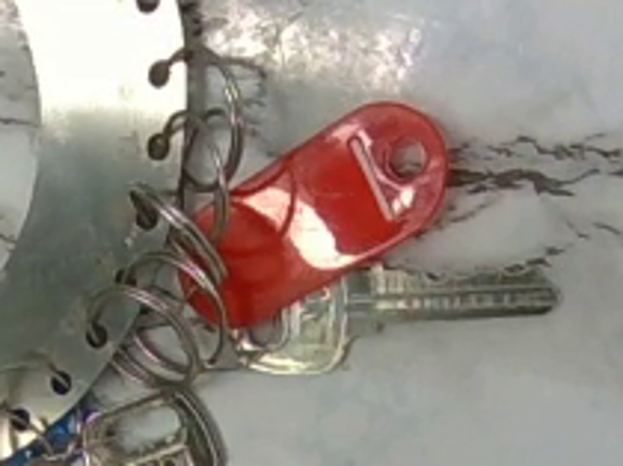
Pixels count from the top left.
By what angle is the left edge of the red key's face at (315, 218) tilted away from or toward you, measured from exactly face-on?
14° away from me
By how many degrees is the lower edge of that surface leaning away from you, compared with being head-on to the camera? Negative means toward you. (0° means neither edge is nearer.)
2
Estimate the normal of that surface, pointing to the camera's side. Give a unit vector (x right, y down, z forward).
(-0.25, 0.05, -0.97)
